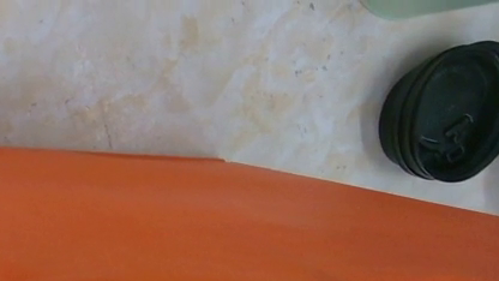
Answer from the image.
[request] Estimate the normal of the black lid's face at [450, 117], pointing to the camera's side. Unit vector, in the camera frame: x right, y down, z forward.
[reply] (0.60, 0.06, -0.80)
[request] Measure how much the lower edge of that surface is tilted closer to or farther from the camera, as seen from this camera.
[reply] 7 degrees farther
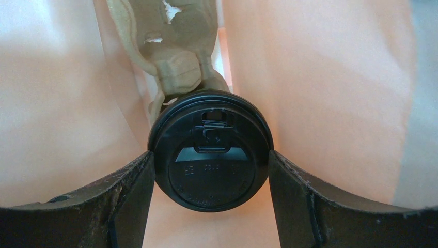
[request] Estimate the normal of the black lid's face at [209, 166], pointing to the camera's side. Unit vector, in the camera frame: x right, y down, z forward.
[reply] (0.04, 0.23, -0.97)
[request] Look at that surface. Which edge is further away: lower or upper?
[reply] lower
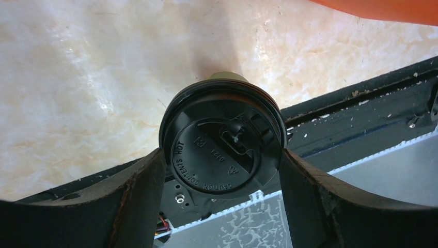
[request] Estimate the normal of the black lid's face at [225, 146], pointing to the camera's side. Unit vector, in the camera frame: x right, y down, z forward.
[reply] (-0.01, 0.35, -0.94)
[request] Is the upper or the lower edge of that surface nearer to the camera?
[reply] upper
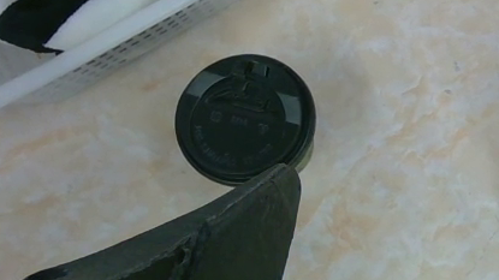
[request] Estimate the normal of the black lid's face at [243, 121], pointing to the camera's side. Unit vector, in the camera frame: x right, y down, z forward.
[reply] (-0.27, -0.13, -0.95)
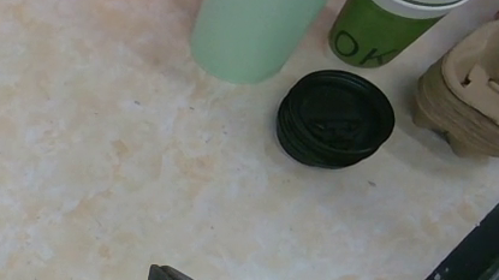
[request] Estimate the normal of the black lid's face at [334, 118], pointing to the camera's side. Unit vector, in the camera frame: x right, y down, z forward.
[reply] (0.34, -0.39, -0.86)
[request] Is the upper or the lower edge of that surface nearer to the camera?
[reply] lower
